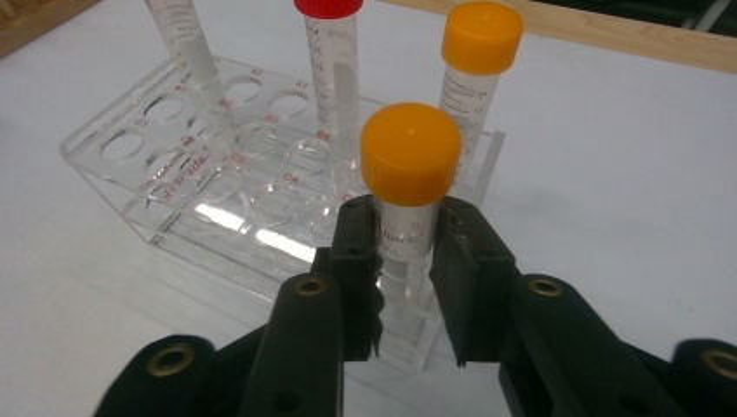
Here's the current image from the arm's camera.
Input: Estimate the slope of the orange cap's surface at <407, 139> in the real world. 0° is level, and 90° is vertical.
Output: 4°
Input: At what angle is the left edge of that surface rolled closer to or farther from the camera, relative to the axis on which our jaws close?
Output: 1° farther from the camera
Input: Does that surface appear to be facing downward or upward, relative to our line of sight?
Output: Upward
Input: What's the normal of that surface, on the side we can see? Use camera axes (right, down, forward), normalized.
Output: (-0.01, -0.51, -0.86)
